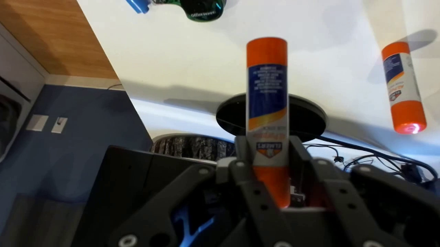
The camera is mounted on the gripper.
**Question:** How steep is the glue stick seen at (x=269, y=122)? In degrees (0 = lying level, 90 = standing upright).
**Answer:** 64°

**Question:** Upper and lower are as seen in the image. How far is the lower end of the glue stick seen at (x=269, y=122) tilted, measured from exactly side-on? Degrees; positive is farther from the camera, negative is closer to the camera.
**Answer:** -3

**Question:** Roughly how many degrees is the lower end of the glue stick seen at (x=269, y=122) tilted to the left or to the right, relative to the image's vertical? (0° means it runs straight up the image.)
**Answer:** right by 3°

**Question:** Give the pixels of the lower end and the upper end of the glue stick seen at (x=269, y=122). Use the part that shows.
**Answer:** (x=273, y=207) and (x=265, y=37)

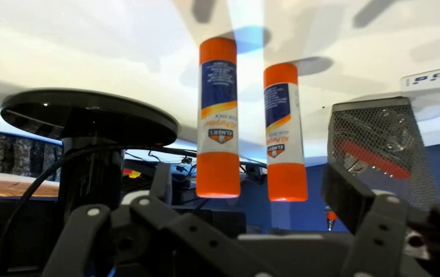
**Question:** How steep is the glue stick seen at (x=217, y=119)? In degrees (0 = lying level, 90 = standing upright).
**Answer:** 90°

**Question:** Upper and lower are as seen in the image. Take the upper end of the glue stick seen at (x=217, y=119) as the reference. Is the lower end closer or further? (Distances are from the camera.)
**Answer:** closer

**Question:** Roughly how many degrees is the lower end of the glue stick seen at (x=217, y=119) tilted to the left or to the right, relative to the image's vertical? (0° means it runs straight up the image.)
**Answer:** 0°

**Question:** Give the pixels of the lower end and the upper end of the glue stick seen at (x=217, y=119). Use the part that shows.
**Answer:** (x=218, y=198) and (x=217, y=37)

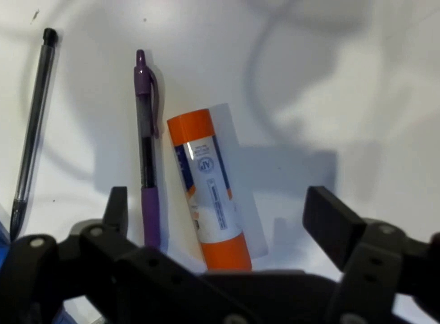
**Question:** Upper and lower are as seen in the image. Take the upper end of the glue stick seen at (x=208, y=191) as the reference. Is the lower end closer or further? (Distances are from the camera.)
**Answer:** further

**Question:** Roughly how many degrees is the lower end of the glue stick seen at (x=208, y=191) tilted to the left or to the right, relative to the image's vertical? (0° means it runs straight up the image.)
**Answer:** right by 14°

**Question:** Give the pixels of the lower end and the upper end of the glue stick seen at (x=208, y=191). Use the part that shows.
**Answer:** (x=229, y=274) and (x=188, y=112)

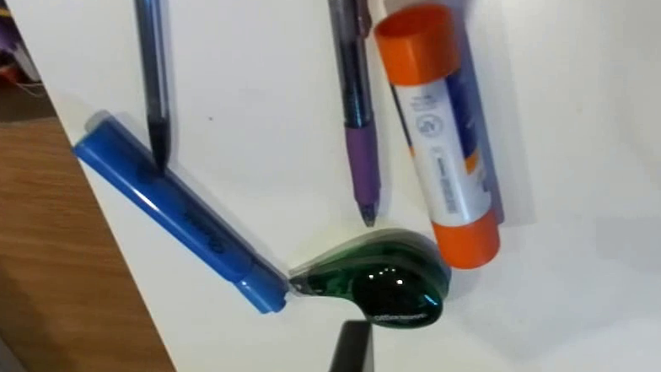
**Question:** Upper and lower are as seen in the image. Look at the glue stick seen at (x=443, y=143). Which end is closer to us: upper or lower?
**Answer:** upper

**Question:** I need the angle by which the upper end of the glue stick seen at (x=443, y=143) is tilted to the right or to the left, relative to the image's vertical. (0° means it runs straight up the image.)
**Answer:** left by 15°

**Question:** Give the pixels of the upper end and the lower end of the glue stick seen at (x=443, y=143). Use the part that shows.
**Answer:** (x=407, y=8) and (x=475, y=267)

